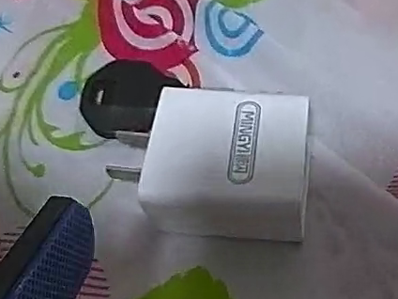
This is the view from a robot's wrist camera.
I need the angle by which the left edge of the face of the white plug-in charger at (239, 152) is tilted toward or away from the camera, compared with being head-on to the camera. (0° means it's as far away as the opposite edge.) Away by 7 deg
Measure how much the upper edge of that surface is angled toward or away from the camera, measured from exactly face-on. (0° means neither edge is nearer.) Away by 29 deg
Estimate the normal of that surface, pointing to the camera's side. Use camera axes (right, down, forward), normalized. [-0.16, -0.49, -0.86]
